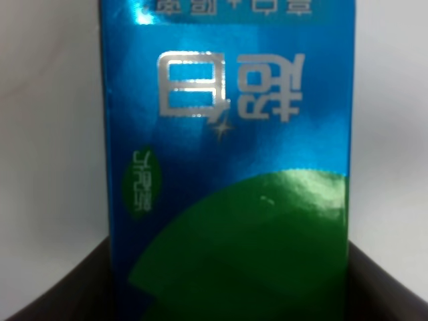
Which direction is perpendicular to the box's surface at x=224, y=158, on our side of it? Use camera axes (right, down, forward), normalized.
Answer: [0.02, 0.11, -0.99]
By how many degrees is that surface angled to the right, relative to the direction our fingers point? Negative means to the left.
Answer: 0
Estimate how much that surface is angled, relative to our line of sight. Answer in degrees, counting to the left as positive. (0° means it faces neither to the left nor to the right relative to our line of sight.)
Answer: -3
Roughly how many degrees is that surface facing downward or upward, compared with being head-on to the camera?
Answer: 6° downward
